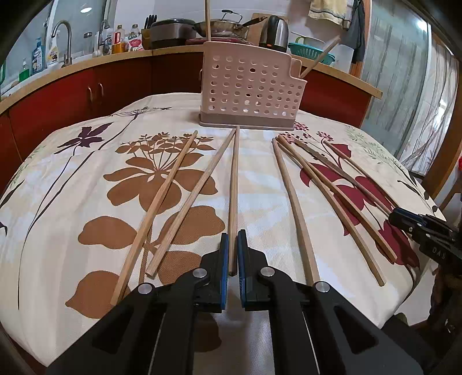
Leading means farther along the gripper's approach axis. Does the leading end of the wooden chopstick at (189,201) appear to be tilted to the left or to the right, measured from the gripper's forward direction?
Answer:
to the right
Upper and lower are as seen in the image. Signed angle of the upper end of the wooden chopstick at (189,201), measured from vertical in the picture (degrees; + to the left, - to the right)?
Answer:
-31
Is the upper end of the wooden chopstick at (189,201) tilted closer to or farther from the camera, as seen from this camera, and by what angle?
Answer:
51° farther from the camera
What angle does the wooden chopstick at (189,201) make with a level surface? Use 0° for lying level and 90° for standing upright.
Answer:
1°
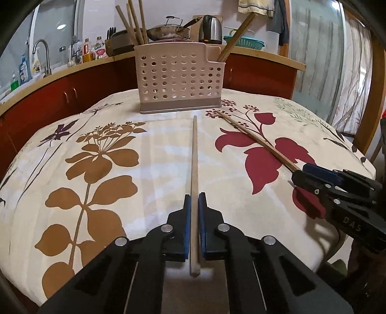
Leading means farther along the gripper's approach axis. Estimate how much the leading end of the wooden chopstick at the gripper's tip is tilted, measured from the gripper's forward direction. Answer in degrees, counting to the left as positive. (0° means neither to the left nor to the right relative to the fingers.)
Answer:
-1
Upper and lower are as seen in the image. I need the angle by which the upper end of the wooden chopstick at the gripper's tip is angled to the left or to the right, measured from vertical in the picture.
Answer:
0°
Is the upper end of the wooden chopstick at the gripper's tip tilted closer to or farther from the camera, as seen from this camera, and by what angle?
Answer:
50° farther from the camera
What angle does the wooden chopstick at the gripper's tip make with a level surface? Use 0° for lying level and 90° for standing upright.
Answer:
0°
